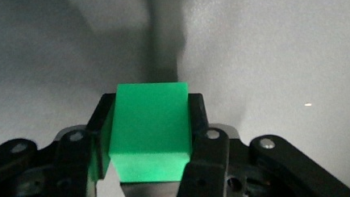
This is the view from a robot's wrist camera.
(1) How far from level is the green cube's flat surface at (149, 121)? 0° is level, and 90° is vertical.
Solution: 89°
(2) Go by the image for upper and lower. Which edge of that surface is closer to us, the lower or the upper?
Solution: lower
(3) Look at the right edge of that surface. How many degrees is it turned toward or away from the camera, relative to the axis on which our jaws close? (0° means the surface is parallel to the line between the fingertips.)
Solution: toward by 3°
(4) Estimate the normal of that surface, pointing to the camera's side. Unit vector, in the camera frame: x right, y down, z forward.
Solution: (-0.06, -0.54, -0.84)
